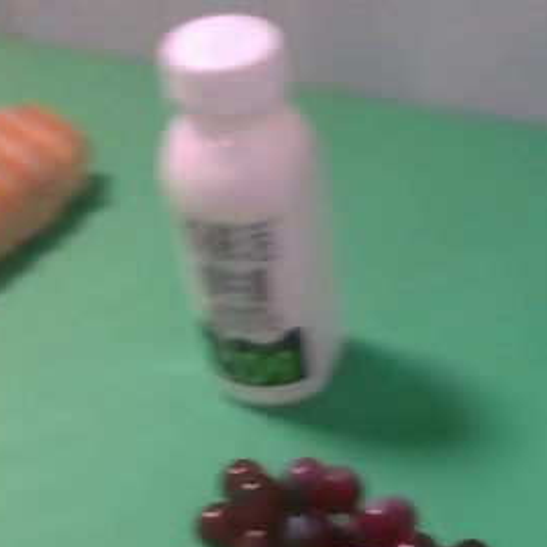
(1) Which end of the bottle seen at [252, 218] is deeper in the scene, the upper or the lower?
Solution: lower
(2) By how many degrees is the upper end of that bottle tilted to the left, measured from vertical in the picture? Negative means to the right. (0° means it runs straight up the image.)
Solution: 9
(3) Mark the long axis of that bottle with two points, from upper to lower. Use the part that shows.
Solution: [218, 16] and [283, 403]
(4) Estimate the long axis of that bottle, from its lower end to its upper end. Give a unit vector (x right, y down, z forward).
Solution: [-0.11, -0.83, -0.55]
